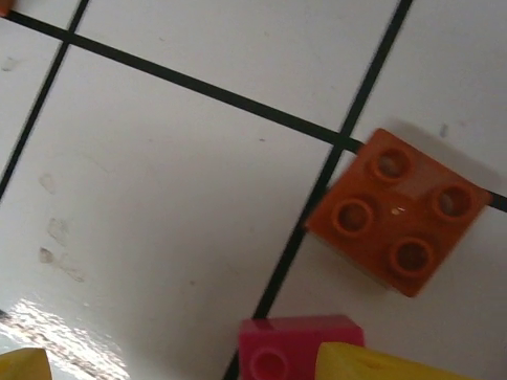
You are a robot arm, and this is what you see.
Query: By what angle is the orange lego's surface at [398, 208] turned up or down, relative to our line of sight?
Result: 4° up
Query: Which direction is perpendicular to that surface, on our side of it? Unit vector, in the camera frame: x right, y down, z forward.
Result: [-0.04, -0.12, -0.99]
